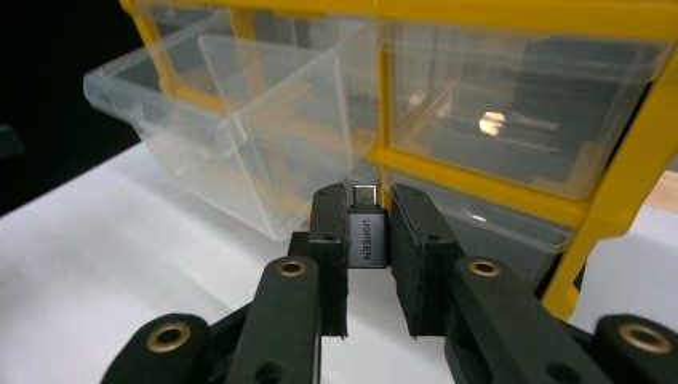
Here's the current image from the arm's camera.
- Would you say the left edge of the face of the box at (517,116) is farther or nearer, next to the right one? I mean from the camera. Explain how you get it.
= Normal (right, down, forward): (-0.59, 0.60, -0.54)
Result: farther
